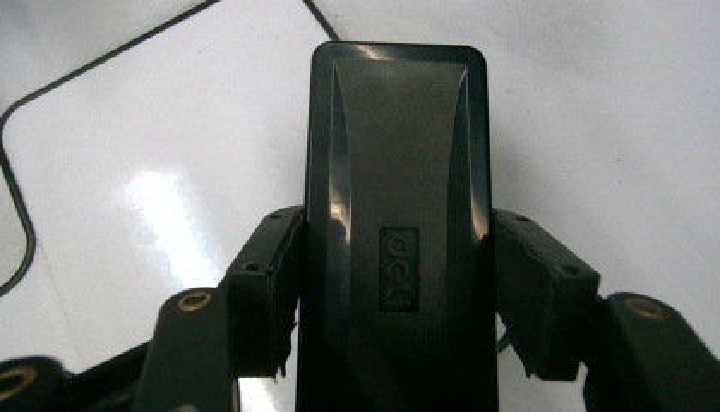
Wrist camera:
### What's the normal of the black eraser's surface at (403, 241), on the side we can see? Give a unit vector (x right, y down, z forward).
[0.02, -0.15, -0.99]

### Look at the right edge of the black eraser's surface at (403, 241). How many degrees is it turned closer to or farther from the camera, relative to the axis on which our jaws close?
0°

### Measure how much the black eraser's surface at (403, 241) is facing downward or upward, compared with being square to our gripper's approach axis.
27° up

